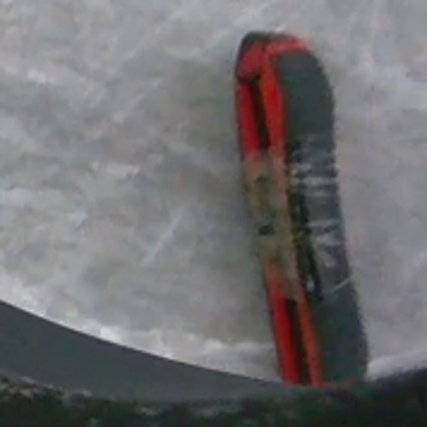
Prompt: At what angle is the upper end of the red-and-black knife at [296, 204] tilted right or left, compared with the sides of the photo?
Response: 7 degrees left

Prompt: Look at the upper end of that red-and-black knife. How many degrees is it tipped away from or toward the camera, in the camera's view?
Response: 0 degrees

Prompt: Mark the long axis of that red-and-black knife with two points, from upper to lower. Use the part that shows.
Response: [274, 31] and [320, 385]

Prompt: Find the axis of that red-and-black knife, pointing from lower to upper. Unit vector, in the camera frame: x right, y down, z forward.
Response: [-0.05, -1.00, -0.01]

